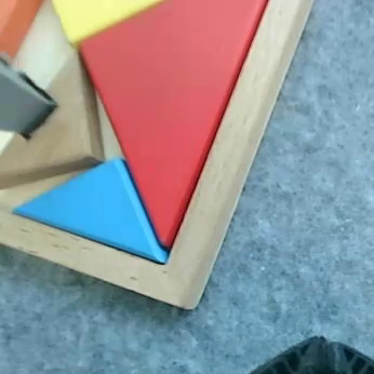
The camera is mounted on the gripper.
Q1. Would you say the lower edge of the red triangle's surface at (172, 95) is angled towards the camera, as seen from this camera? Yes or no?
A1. yes

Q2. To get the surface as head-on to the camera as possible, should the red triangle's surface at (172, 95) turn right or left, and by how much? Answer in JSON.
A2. {"turn": "right", "degrees": 24}

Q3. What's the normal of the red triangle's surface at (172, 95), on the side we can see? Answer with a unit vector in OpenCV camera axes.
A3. [-0.36, -0.27, -0.89]

